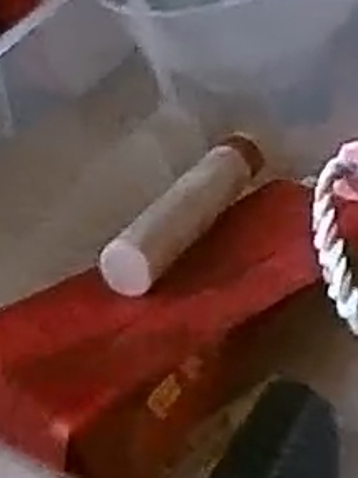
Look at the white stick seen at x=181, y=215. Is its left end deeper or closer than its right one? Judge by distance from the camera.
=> Closer
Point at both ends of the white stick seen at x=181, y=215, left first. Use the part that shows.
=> x=109, y=287 and x=255, y=144
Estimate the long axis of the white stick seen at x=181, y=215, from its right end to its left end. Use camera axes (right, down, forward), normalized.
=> [-0.44, 0.44, -0.78]
